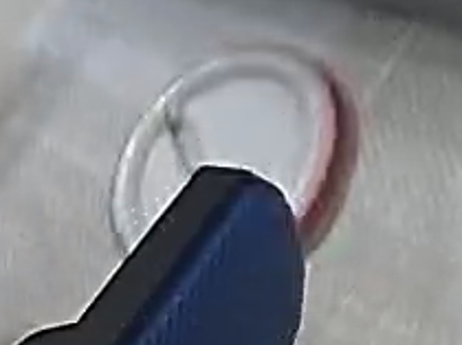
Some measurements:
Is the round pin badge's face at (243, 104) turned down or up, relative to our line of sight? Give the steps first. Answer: Normal (right, down, forward): x=-0.56, y=-0.50, z=-0.66
Result: up
